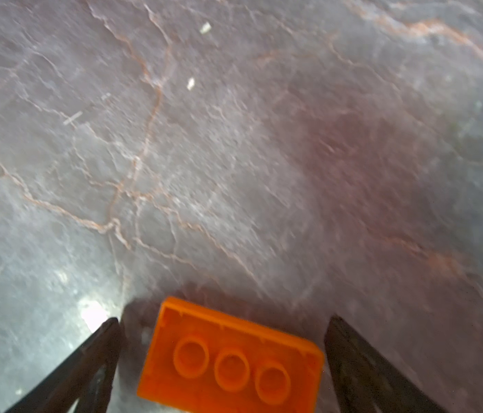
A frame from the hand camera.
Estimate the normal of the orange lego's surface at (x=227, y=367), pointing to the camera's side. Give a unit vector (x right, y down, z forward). [0.11, -0.15, -0.98]
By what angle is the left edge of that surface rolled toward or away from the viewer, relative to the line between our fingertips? 1 deg toward
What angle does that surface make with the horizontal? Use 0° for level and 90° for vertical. 3 deg
